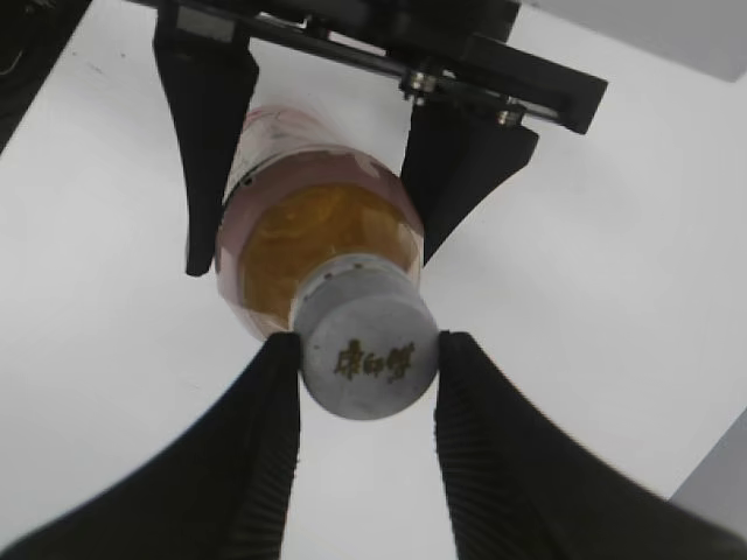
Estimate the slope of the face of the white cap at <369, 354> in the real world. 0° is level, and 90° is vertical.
6°
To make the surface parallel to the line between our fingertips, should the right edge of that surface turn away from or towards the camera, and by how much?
turn it 7° towards the camera
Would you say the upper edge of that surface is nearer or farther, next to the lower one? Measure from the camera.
nearer
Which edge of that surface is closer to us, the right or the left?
the left edge
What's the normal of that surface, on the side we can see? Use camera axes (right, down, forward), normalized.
[0.14, 0.29, -0.95]
